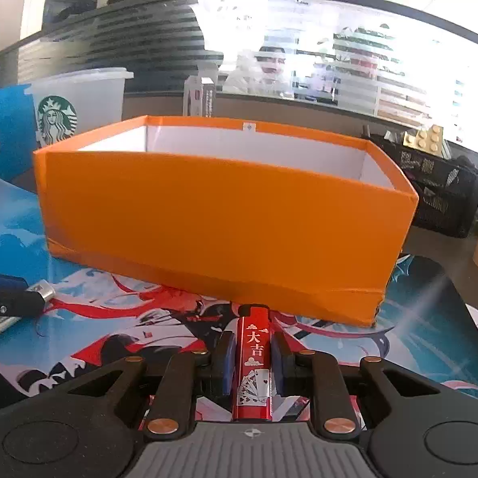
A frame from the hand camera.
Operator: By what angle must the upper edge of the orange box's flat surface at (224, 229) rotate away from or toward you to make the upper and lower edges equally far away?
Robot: Turn it 26 degrees away from me.
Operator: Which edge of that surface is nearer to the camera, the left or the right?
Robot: The right edge.
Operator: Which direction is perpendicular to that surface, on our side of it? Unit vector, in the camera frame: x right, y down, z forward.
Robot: [-0.26, 0.44, -0.86]
